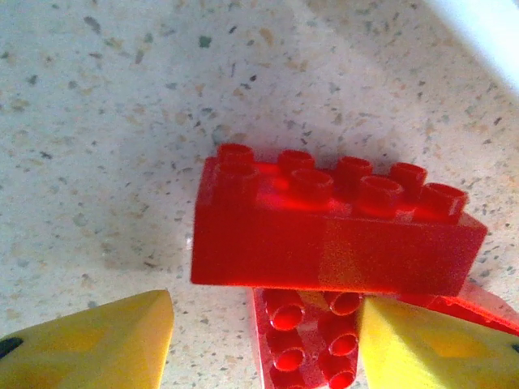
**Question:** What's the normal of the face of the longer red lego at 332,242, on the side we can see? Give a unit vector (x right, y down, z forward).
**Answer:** (0.09, 0.32, -0.94)

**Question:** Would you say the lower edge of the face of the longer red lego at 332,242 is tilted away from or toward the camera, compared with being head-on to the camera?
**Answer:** away

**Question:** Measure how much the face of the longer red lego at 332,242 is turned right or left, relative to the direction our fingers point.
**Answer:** 6° right

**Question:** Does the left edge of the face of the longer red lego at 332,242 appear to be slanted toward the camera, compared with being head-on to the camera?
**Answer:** yes

